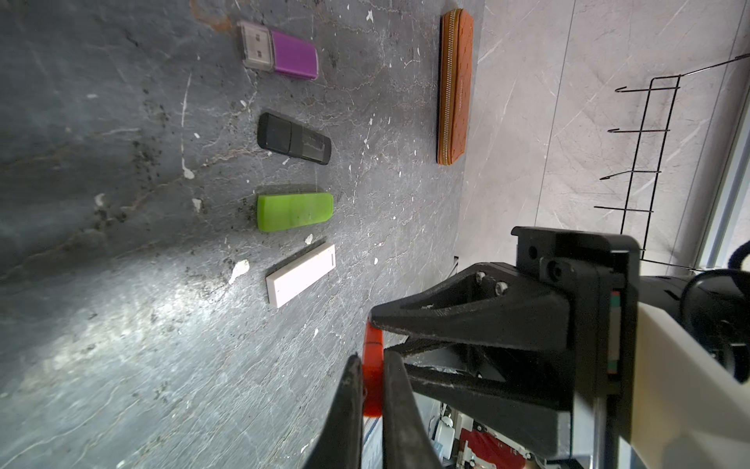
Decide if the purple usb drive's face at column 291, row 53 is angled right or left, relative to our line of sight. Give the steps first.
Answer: Normal (right, down, forward): (0.87, 0.20, -0.44)
Result: right
